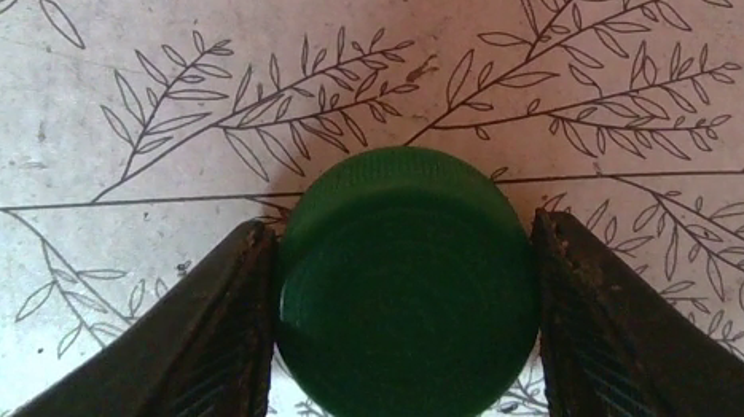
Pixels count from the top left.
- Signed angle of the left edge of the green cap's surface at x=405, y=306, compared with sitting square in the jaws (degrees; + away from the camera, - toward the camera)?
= 0
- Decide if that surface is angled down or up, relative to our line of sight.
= down
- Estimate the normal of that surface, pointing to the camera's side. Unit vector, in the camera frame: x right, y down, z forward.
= x=-0.03, y=0.31, z=-0.95
